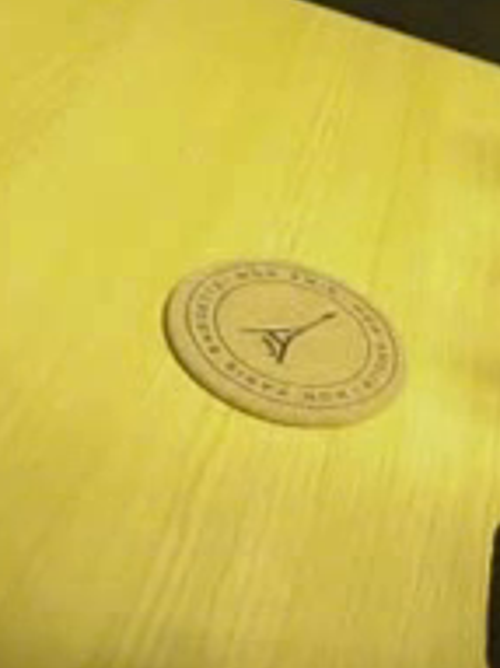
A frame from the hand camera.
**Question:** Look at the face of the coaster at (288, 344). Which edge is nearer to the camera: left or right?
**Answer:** The left edge

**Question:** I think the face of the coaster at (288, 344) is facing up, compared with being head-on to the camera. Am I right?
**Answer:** Yep

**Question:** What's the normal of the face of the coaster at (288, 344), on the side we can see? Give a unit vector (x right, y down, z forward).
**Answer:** (0.28, -0.66, -0.69)

